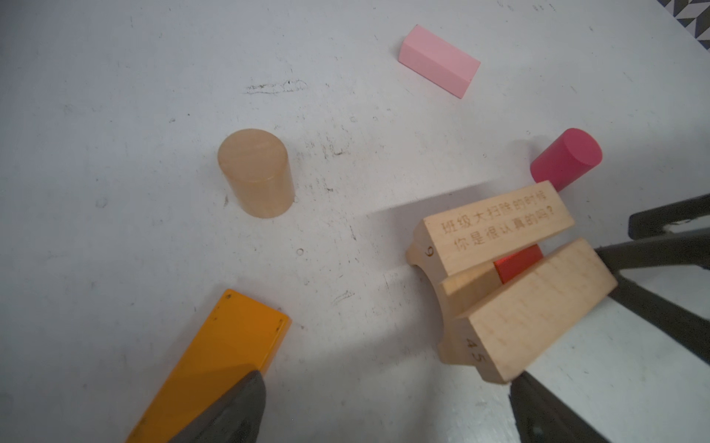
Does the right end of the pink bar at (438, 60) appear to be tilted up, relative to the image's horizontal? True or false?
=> false
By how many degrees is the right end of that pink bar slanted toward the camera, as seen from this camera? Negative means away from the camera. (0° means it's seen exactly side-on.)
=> 8
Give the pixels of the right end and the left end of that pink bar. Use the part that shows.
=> (471, 81) and (404, 39)
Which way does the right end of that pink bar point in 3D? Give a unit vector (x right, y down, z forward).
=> (0.85, 0.50, -0.14)
